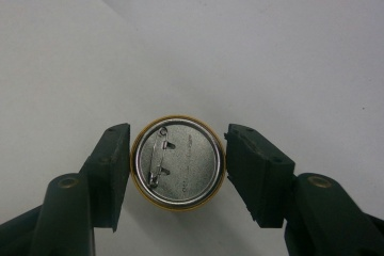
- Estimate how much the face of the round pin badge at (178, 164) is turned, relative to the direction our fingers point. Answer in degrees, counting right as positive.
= -1
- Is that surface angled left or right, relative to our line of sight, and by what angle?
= 5 degrees right.
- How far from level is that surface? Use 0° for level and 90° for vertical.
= 5 degrees.
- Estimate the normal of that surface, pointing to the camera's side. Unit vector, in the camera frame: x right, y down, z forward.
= x=0.14, y=-0.23, z=-0.96
